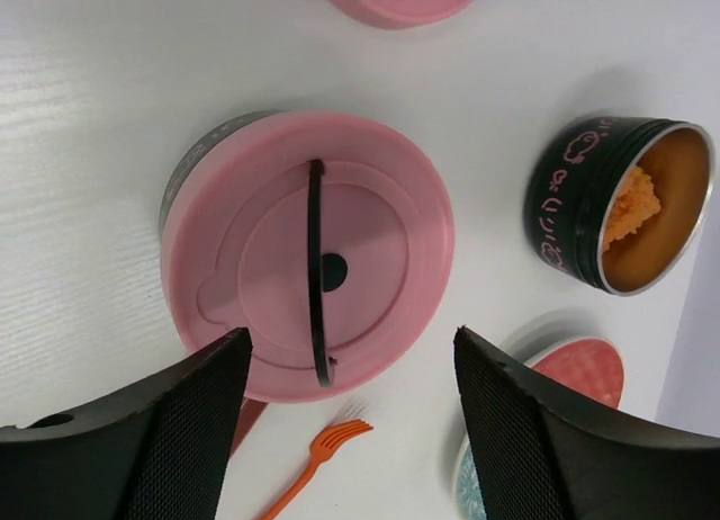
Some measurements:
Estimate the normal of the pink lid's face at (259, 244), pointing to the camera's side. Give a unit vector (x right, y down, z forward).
[0.45, 0.34, -0.82]
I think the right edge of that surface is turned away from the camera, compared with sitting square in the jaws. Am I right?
Yes.
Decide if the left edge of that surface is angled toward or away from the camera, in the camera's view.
Toward.
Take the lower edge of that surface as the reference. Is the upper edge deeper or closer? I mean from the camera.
Closer.
